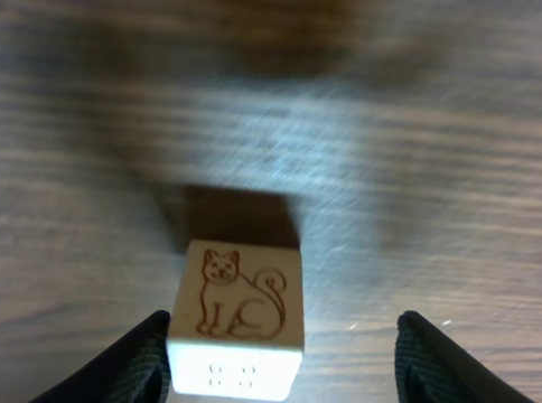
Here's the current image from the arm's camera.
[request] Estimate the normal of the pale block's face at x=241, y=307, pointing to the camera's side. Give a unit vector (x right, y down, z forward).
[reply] [0.09, -0.67, -0.73]
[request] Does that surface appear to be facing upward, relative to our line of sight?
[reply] yep
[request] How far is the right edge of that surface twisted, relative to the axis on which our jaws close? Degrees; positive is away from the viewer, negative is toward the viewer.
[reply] 6
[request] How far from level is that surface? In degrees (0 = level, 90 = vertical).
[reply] 85 deg
